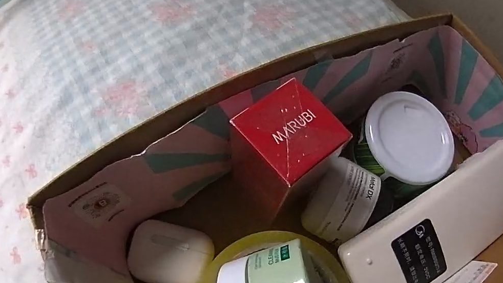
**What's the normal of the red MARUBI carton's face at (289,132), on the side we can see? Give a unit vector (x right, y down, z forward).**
[0.03, -0.43, -0.90]

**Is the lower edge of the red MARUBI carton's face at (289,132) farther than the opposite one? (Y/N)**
N

